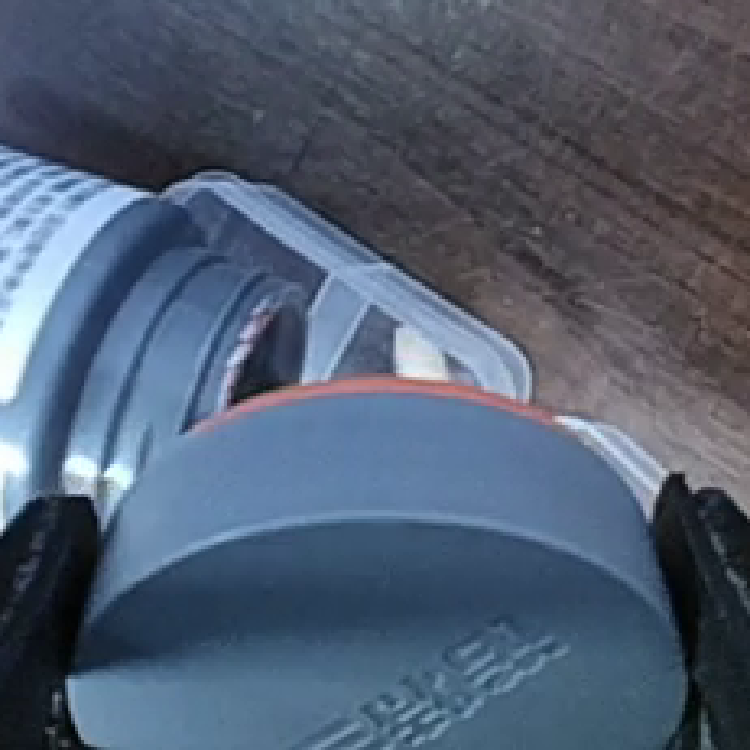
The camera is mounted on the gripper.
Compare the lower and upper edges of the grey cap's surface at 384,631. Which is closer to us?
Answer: upper
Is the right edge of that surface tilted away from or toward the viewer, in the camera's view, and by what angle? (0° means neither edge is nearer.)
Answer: 0 degrees
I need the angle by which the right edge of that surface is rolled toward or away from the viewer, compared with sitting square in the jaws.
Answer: 0 degrees
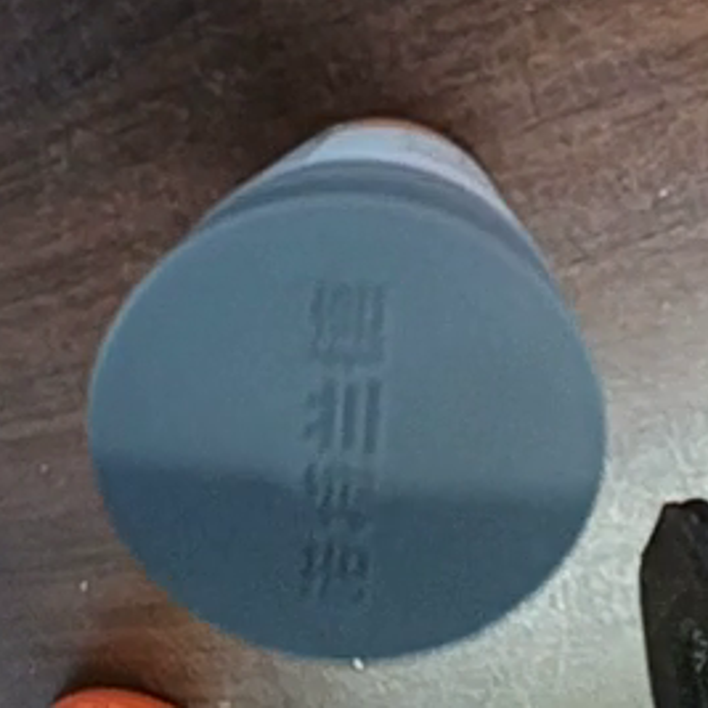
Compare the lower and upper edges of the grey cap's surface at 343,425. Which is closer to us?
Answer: upper
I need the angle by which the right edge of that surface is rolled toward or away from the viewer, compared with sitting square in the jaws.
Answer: toward by 6 degrees
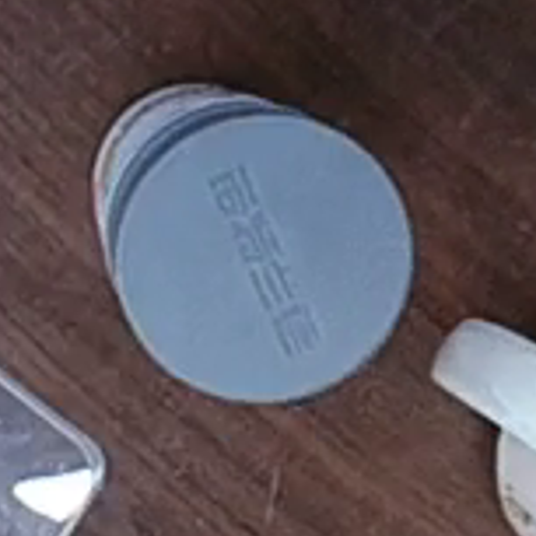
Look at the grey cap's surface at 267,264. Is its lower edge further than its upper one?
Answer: yep
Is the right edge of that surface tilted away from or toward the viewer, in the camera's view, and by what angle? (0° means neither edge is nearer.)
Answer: away by 10 degrees
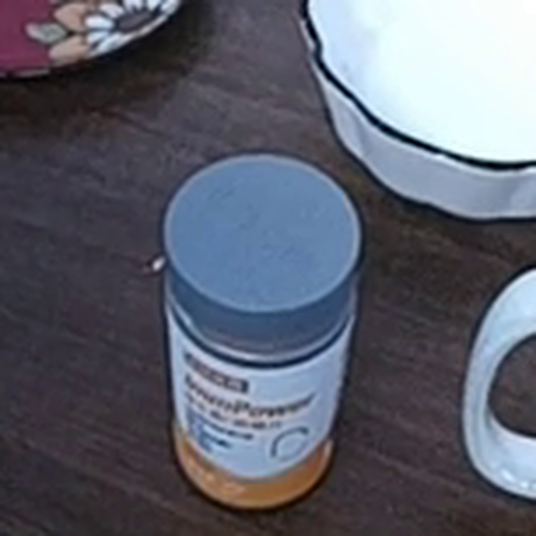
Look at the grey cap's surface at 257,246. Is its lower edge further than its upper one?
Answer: nope
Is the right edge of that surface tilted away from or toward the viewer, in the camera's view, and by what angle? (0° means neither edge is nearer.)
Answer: away by 1 degree
